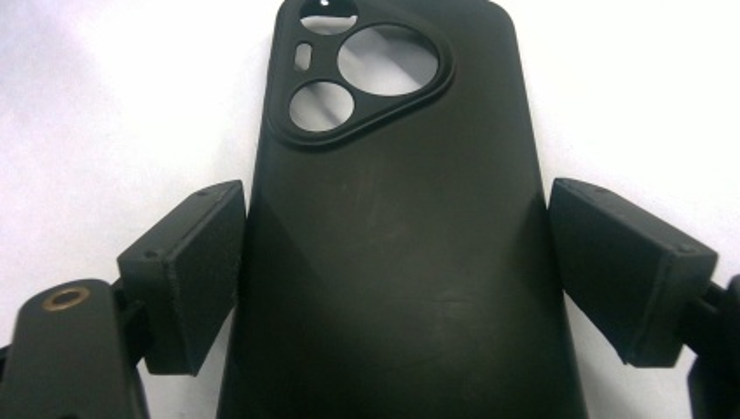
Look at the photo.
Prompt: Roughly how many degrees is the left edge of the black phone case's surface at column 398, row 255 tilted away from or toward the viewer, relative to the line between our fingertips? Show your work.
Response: Normal (right, down, forward): [0.00, -0.38, -0.93]
Line between the fingertips: [1.00, 0.01, 0.01]
Result: 1° away from the viewer

